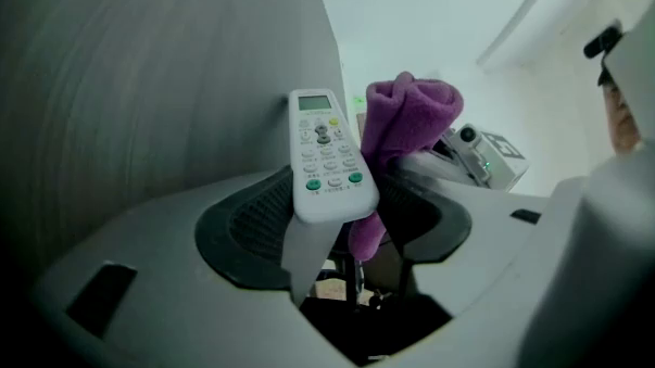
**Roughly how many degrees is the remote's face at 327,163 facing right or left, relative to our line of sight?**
1° right

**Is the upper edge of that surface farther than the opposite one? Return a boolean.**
true

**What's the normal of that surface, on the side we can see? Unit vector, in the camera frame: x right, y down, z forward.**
x=0.02, y=-0.40, z=-0.92

